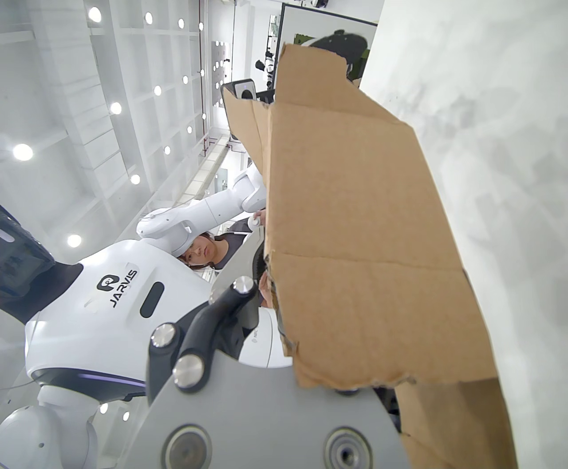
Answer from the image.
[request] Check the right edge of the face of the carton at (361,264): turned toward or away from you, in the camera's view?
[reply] away
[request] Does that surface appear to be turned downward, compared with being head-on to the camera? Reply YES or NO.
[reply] NO
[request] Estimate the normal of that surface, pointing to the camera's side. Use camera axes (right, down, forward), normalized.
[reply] x=0.13, y=-0.40, z=-0.90
